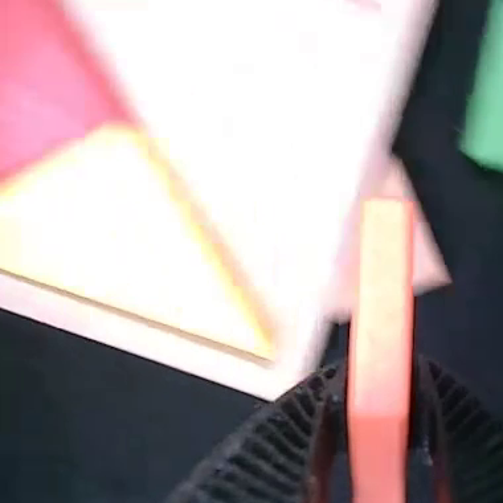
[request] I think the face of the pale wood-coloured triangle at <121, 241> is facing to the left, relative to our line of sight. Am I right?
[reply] yep
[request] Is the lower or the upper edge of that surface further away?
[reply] the lower edge
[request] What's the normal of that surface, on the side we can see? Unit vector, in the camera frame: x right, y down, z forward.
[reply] x=-0.24, y=0.25, z=-0.94
